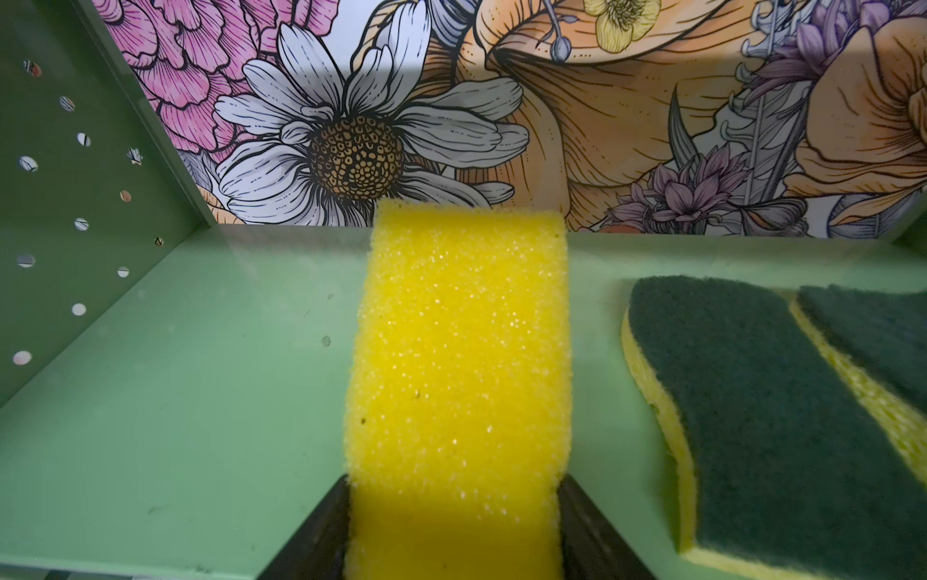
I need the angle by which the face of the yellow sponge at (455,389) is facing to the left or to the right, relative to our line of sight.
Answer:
to the left by 1 deg
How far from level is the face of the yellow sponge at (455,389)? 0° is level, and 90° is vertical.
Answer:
28 deg
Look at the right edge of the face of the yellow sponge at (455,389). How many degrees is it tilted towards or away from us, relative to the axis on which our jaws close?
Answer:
towards us by 2 deg
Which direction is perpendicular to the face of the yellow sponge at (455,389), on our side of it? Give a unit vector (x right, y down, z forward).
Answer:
x=0.00, y=-0.35, z=-0.94
